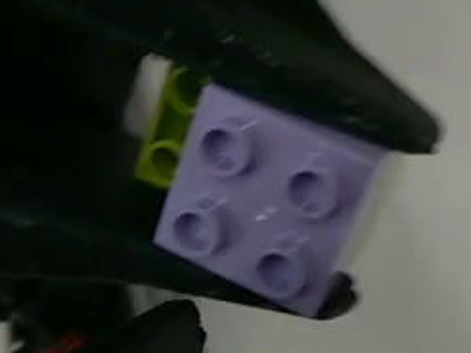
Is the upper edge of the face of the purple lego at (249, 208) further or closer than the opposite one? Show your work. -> Normal (right, down, forward): x=-0.35, y=0.27, z=-0.90
Result: closer
